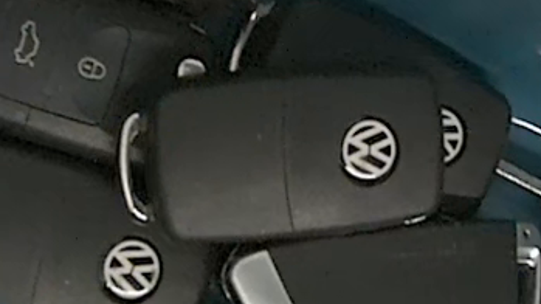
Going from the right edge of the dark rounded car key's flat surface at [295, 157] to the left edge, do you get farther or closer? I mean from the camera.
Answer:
closer
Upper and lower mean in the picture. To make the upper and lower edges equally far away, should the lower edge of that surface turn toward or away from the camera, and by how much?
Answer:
turn it toward the camera by 3°
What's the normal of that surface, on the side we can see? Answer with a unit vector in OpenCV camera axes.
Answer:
[0.24, 0.04, -0.97]
